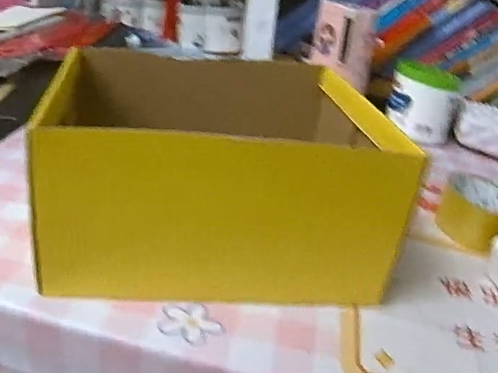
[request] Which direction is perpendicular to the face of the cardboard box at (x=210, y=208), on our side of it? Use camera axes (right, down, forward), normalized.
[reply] x=0.16, y=0.46, z=-0.87
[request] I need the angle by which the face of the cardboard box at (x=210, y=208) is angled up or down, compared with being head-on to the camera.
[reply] Down by 30 degrees.
